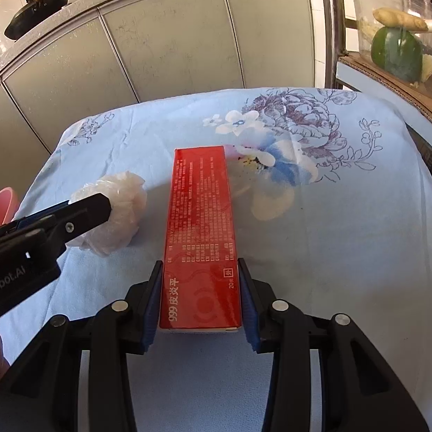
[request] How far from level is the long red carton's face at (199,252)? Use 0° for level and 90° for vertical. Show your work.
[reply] Normal (right, down, forward): (-0.05, -0.55, -0.83)
Up: (-0.16, -0.54, -0.82)
Result: 6 degrees
